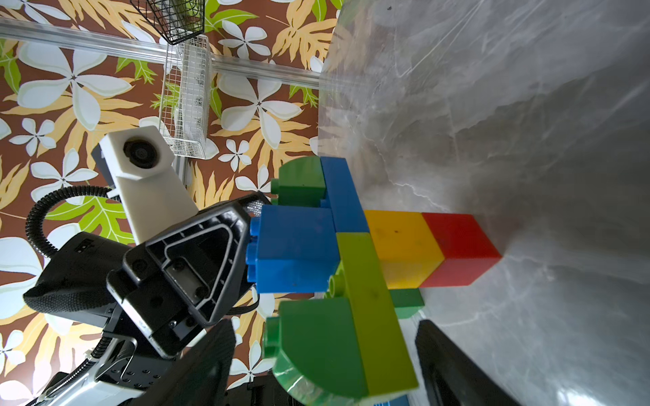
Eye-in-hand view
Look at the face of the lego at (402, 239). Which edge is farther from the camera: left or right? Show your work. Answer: Normal (right, down, forward): x=0.18, y=-0.68, z=-0.71
Result: The right edge.
